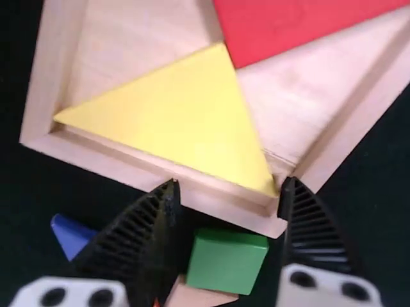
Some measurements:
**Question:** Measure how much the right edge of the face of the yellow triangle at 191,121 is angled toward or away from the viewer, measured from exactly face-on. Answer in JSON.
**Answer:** {"direction": "toward", "degrees": 3}

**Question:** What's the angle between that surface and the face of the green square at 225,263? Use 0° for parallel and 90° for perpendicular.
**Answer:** 1 degree.

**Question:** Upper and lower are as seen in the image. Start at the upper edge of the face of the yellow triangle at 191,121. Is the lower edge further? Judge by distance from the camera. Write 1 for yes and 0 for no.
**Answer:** 1

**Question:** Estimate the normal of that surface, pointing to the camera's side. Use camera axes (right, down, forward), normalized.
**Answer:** (0.00, 0.48, -0.88)

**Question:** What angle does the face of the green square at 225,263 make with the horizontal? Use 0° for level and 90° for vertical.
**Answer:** 2 degrees.

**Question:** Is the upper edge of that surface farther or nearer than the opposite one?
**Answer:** Nearer.

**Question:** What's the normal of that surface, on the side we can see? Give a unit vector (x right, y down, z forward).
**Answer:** (0.01, 0.46, -0.89)

